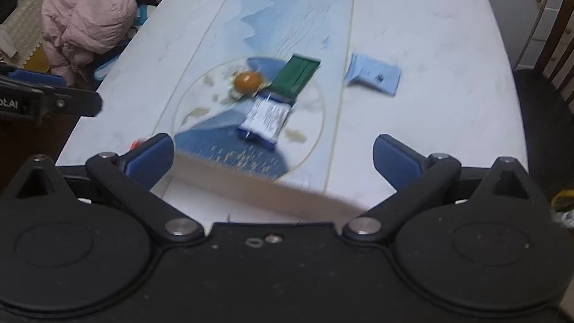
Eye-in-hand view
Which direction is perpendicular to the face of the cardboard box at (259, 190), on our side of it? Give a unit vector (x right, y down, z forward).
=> [-0.32, 0.85, -0.42]
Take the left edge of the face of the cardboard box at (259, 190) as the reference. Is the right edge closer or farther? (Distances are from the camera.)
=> closer
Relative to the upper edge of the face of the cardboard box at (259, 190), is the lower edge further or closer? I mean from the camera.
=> further
